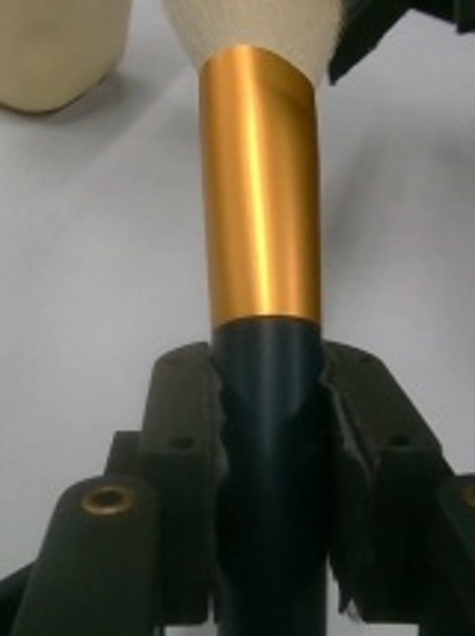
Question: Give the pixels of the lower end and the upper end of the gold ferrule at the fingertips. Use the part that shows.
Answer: column 266, row 325 and column 254, row 45

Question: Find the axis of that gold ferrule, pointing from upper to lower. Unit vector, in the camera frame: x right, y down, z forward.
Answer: (0.03, 0.96, -0.26)

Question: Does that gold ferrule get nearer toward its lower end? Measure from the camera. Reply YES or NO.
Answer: YES

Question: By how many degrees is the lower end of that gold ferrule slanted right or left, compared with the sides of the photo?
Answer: 2° right

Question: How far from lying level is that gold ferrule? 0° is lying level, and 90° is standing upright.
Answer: 27°

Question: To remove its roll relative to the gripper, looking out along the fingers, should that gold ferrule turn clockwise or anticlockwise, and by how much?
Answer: turn it 1° clockwise

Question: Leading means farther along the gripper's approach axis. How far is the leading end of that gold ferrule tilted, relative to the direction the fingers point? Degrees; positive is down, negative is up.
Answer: -61

